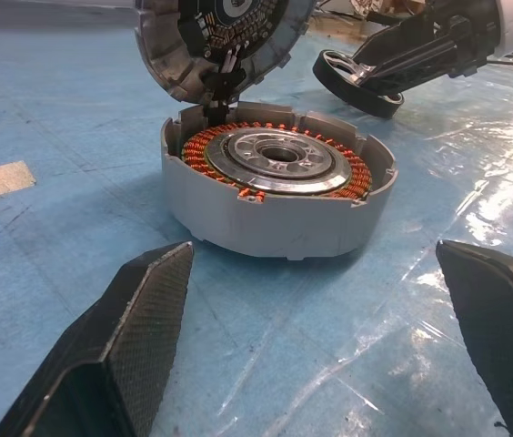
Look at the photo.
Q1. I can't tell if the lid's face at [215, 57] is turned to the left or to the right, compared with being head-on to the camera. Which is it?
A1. Right.

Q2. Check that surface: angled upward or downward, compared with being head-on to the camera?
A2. Down.

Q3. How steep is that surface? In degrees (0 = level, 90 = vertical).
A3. 85°.

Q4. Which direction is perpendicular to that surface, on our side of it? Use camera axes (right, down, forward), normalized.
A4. x=0.70, y=0.54, z=-0.46

